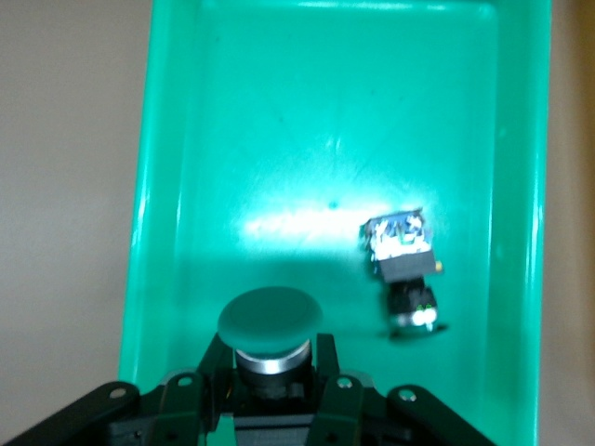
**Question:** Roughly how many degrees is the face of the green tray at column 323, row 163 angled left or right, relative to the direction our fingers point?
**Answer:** Left by 2°.

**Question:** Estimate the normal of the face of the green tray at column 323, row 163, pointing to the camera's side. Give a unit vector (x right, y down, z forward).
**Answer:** [-0.04, -0.06, -1.00]

